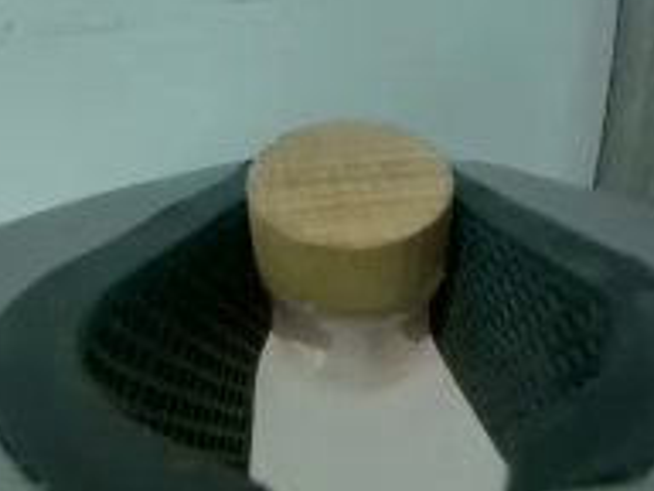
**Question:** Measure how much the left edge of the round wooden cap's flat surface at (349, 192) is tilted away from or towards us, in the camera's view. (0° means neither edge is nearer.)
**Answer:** 2° towards us

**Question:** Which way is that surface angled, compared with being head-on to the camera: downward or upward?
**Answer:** upward

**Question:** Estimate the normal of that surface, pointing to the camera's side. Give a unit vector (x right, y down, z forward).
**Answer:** x=-0.01, y=-0.47, z=-0.88

